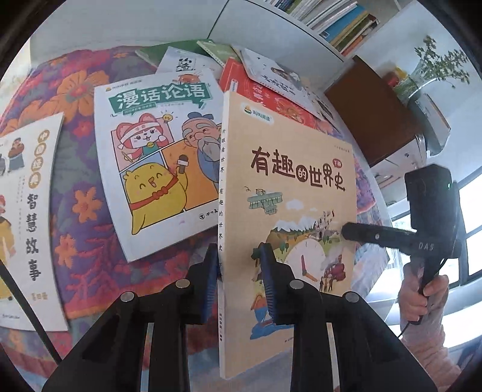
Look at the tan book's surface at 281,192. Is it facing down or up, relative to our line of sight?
up
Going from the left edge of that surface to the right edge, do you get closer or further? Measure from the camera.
further
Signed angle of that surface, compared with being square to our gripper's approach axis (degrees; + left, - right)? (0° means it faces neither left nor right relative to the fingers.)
-28
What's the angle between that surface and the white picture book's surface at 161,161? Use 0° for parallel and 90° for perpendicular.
11°
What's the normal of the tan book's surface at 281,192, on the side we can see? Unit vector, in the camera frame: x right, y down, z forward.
x=0.46, y=-0.17, z=-0.87
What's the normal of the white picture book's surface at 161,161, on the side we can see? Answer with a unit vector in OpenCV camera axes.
x=0.42, y=-0.36, z=-0.83
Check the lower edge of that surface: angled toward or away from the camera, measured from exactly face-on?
toward
